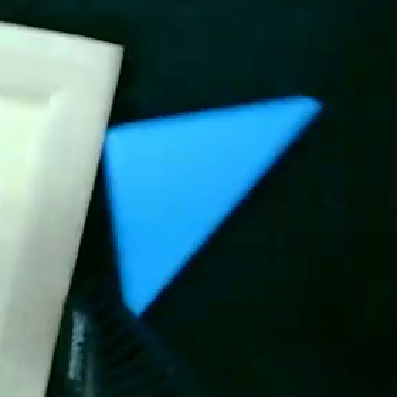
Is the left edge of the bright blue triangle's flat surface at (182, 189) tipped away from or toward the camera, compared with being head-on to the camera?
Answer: Toward the camera.
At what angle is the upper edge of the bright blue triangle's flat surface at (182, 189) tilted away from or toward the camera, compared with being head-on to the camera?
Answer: Toward the camera by 15 degrees.
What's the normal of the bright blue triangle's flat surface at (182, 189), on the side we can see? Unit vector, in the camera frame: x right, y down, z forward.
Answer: (0.23, 0.27, -0.93)
